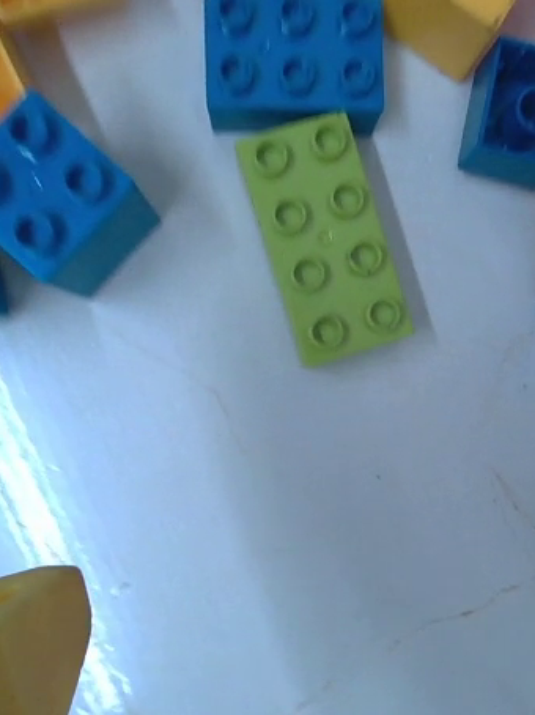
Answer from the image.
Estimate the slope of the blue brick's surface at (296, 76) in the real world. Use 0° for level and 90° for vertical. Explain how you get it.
Normal (right, down, forward): [0.03, -0.03, -1.00]
Up: [0.01, -0.01, -1.00]
Result: 2°

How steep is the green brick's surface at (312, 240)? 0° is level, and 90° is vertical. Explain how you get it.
Normal (right, down, forward): [0.03, -0.03, -1.00]
Up: [0.01, -0.01, -1.00]
Result: 2°

